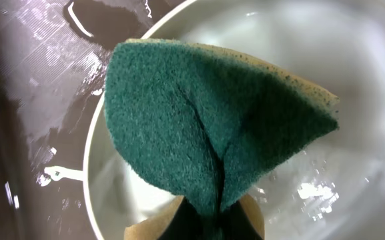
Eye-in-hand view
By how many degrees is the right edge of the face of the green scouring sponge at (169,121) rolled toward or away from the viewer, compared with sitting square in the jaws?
Toward the viewer by 10 degrees.
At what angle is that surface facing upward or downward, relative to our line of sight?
Downward by 8 degrees.
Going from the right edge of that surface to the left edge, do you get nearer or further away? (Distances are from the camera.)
Further away.
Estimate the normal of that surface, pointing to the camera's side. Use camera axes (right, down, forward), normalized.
x=-0.26, y=0.13, z=-0.96
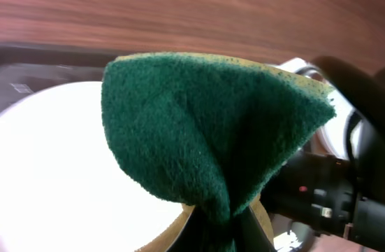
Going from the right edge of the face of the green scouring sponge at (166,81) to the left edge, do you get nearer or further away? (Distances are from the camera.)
Further away.
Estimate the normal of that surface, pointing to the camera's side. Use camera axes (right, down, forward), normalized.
x=-0.21, y=0.08, z=-0.97
